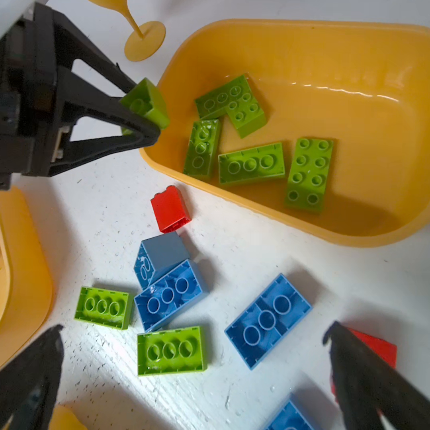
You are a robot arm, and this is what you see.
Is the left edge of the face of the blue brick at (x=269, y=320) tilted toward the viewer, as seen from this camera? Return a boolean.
false
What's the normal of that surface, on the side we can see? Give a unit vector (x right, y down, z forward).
x=-0.36, y=-0.29, z=-0.89
